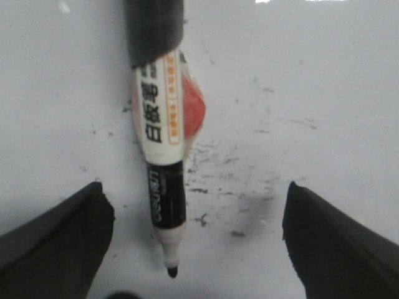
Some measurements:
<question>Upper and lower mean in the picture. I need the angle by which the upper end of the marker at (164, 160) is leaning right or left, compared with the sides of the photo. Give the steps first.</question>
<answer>Ends: upper (156, 50); lower (172, 277)
Result: 4° left</answer>
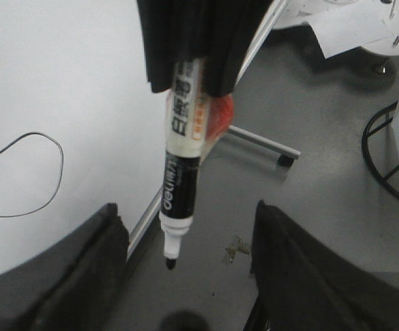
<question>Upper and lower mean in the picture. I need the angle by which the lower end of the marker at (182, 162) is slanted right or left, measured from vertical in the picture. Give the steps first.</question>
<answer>Ends: lower (172, 269); upper (191, 57)
Result: 5° left</answer>
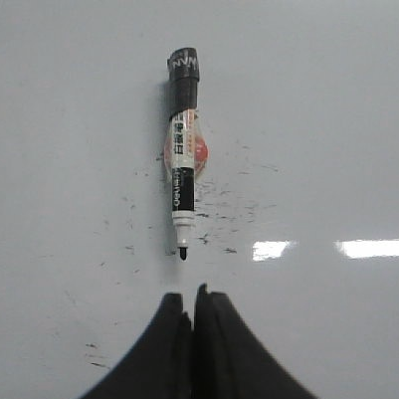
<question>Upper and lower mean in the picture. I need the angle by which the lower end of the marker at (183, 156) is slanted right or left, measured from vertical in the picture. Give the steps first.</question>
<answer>Ends: lower (183, 259); upper (183, 48)
Result: 0°</answer>
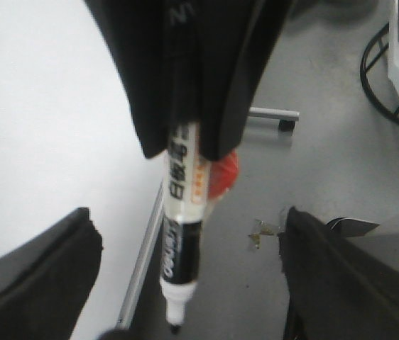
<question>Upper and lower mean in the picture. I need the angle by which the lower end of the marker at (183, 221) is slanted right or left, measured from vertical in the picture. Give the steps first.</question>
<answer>Ends: lower (177, 333); upper (187, 122)
Result: 3° left</answer>
